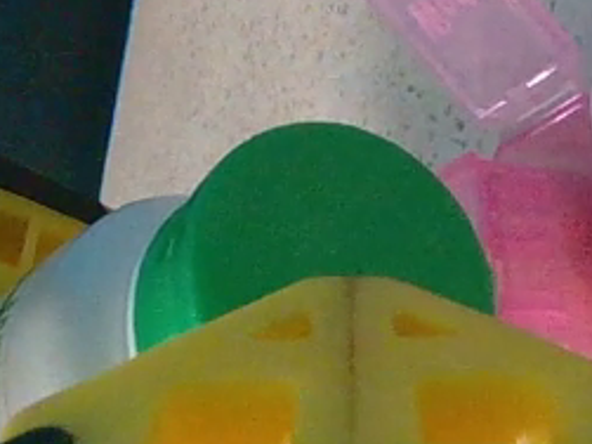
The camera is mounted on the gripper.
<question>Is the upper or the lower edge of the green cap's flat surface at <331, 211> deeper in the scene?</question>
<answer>upper</answer>
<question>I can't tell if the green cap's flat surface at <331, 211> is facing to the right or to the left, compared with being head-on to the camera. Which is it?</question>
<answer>right</answer>
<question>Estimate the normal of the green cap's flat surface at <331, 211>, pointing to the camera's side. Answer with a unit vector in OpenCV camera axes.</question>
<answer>[0.36, -0.46, -0.81]</answer>
